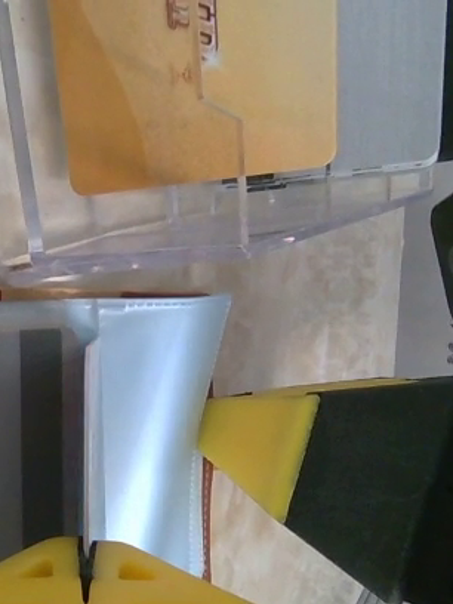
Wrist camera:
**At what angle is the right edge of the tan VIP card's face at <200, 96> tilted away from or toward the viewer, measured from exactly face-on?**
away by 3 degrees

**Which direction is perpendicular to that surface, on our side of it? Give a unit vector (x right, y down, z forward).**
(0.10, 0.19, -0.98)

